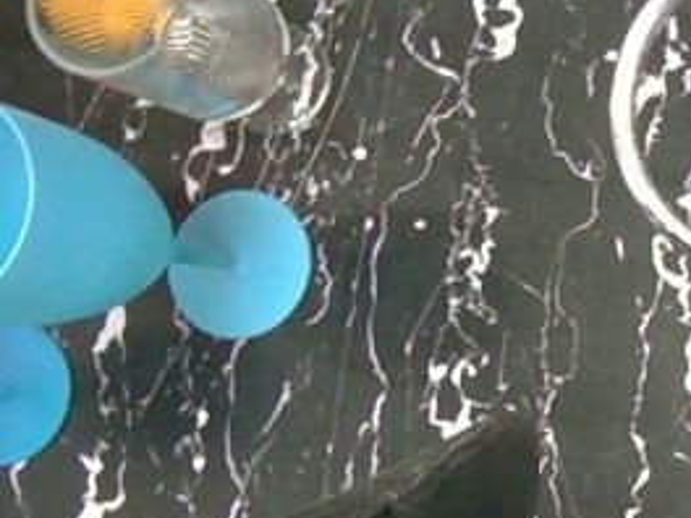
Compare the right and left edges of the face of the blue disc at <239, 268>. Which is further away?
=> Left.
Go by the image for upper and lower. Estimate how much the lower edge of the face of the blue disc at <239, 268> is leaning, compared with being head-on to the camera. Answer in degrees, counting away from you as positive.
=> -7
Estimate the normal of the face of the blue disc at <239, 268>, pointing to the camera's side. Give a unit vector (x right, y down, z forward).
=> x=-0.50, y=-0.11, z=-0.86
